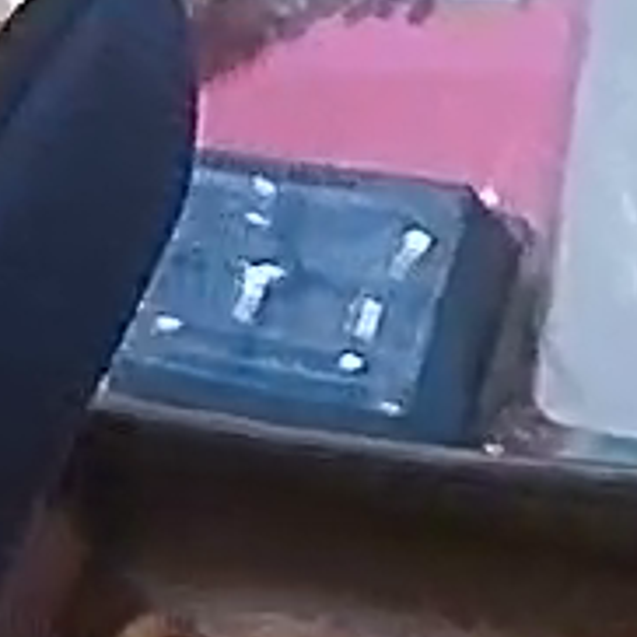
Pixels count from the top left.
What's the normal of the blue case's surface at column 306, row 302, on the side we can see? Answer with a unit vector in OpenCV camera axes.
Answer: (-0.40, -0.41, -0.82)
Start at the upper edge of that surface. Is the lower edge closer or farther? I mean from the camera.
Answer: Closer.
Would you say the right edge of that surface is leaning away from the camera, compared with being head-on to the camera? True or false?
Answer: False.
